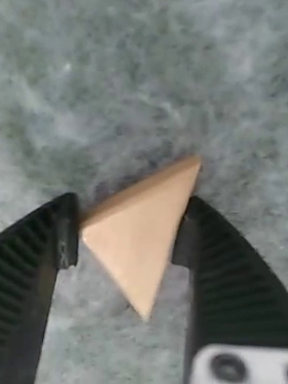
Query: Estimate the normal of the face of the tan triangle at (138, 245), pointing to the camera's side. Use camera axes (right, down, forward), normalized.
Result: x=0.08, y=0.43, z=-0.90
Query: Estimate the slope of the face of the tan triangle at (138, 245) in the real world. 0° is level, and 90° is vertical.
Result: 6 deg
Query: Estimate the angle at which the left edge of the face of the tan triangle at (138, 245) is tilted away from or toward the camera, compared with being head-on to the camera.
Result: 4 deg toward the camera
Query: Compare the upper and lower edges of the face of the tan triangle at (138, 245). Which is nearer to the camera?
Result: The upper edge
